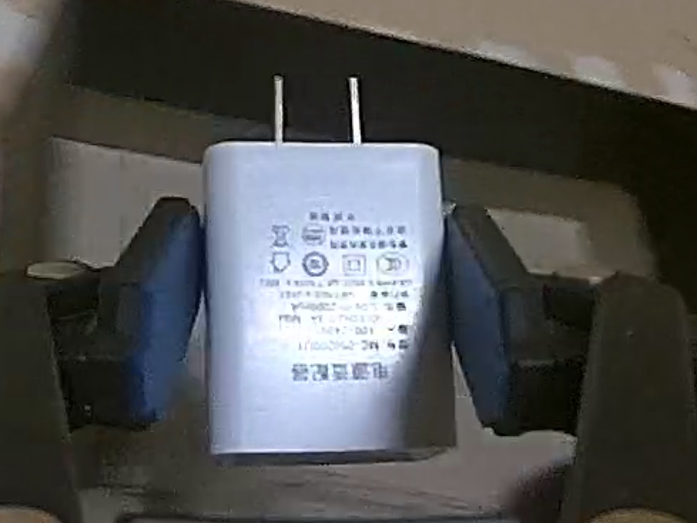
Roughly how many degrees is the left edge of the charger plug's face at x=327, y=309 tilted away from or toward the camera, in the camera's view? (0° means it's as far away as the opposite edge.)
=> toward the camera by 4°
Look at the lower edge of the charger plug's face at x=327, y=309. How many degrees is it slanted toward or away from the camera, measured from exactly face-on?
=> toward the camera by 6°
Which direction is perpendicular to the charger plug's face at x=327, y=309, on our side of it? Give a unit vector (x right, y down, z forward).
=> (0.09, -0.15, -0.98)
